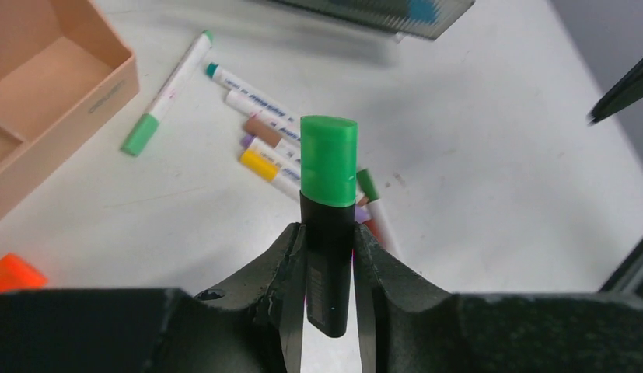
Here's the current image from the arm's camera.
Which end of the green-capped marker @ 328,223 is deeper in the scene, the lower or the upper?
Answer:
the lower end
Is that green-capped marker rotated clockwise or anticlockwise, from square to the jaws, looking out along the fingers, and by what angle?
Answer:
2 degrees clockwise
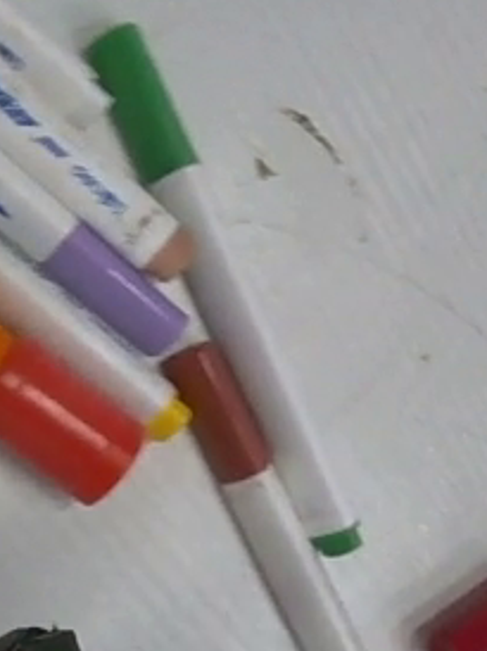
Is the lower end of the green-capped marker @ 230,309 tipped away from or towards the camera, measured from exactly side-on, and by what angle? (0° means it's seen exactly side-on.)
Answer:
2 degrees away from the camera
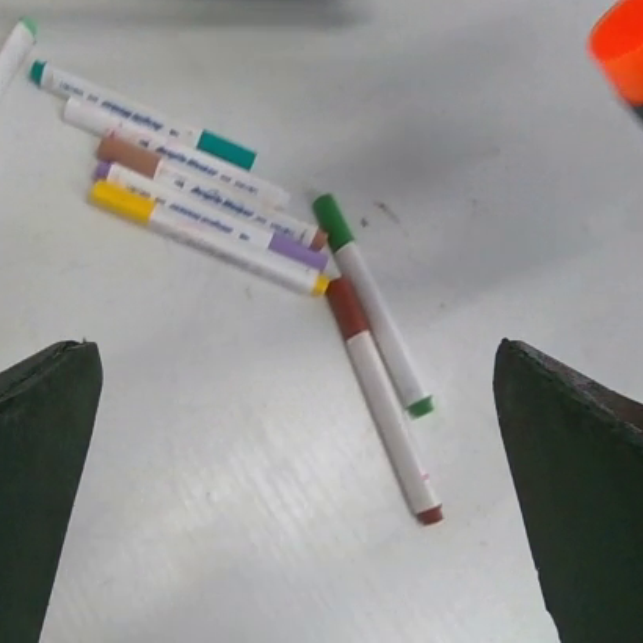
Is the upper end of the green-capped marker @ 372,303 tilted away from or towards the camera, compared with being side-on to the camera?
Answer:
away from the camera
